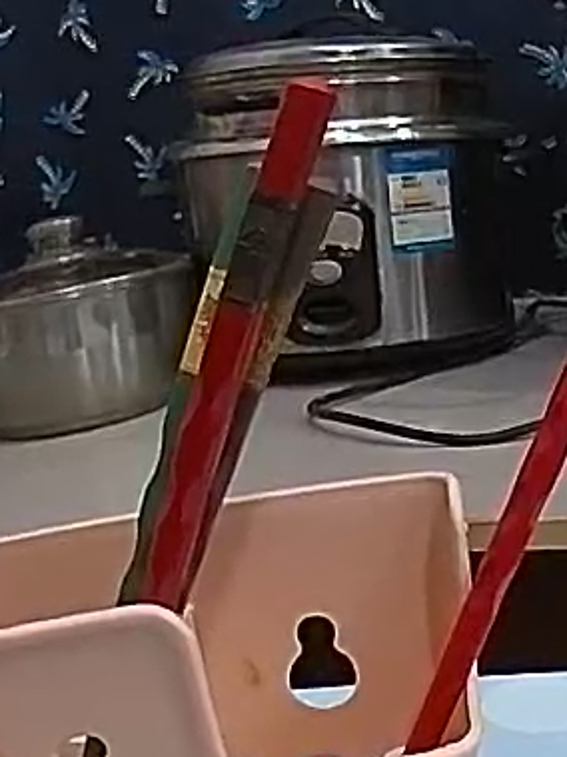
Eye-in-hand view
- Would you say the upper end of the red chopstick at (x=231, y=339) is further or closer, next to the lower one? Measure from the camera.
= Closer.
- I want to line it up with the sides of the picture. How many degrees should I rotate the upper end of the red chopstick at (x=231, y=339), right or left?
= Turn it 17 degrees left.
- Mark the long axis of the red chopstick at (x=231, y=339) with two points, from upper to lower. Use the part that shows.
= (x=315, y=80) and (x=158, y=605)
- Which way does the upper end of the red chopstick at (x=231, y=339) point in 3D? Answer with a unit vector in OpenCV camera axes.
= (0.27, -0.94, -0.21)
